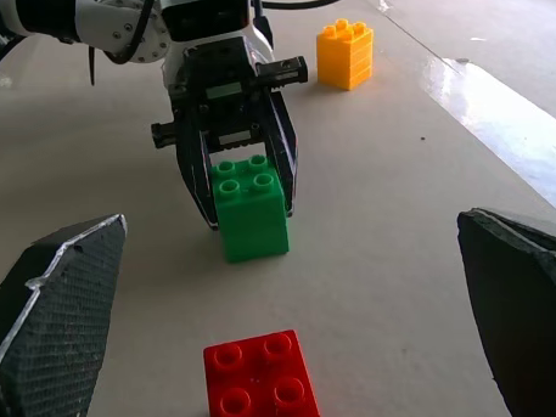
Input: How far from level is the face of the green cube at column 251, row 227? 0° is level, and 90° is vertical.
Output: 86 degrees
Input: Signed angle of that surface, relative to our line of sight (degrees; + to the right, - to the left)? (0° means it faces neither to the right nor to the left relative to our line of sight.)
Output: 10
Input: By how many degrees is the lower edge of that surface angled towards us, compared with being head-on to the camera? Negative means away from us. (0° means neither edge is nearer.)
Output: -39
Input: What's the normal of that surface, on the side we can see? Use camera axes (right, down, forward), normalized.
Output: (0.18, 0.59, -0.79)
